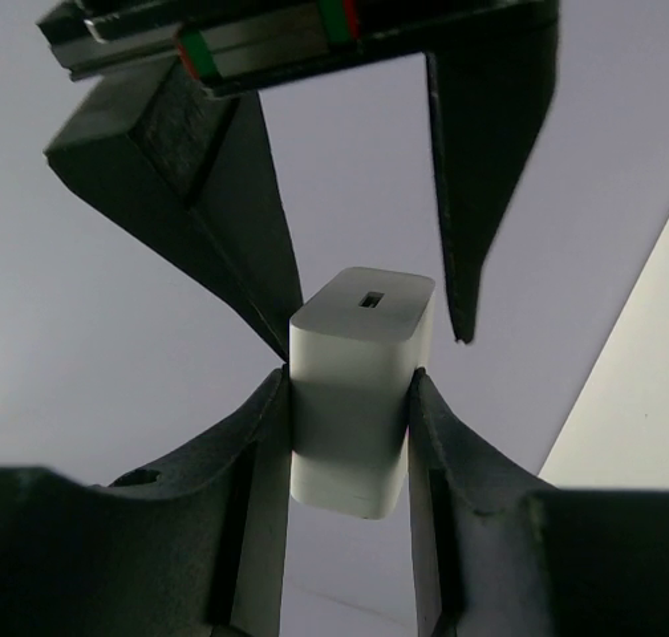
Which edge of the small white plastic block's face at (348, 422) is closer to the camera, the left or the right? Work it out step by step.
Normal (right, down, forward): [-0.23, 0.41, -0.88]
Result: right
